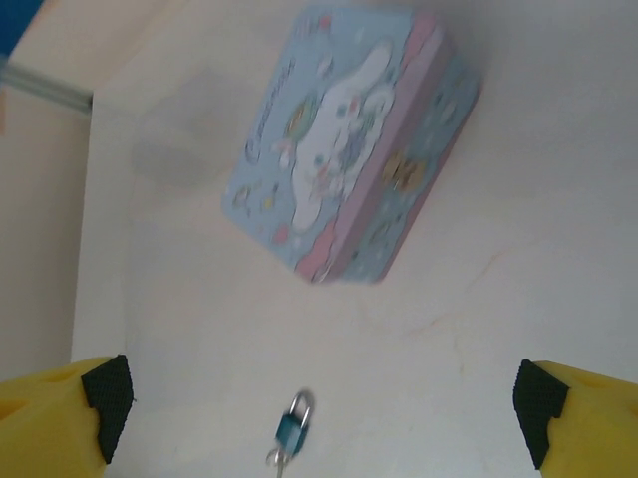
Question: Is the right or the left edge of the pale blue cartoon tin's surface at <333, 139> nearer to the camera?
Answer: Right

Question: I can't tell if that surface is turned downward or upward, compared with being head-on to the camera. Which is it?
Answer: Up

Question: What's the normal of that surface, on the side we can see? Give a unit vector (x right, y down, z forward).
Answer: x=-0.62, y=-0.13, z=-0.78

